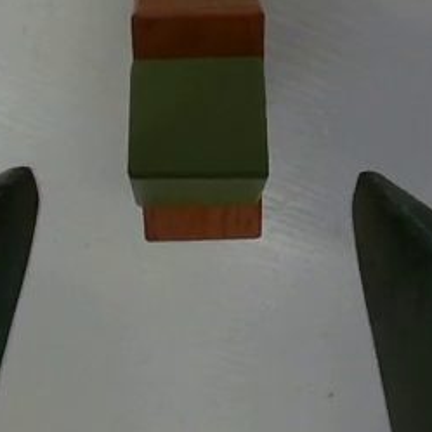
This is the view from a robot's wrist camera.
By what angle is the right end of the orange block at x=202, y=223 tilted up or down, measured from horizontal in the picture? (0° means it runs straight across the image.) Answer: 2 degrees up
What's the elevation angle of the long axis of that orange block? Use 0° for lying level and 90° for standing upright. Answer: 2 degrees
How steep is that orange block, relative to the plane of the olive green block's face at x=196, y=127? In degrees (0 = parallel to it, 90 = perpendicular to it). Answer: 4 degrees
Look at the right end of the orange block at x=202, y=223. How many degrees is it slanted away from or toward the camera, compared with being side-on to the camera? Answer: 5 degrees away
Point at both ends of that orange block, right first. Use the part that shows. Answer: x=261, y=221 and x=143, y=224
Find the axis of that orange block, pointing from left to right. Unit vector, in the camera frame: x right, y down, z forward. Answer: [0.99, -0.02, 0.10]
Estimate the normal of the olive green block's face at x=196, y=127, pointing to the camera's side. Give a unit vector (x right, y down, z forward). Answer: [0.03, -0.14, -0.99]
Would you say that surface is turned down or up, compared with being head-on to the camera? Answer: up
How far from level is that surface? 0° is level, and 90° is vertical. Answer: 41 degrees
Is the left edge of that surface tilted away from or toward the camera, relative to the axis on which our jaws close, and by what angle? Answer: 2 degrees toward
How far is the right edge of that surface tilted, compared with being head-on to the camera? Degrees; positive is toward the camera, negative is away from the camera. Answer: 0
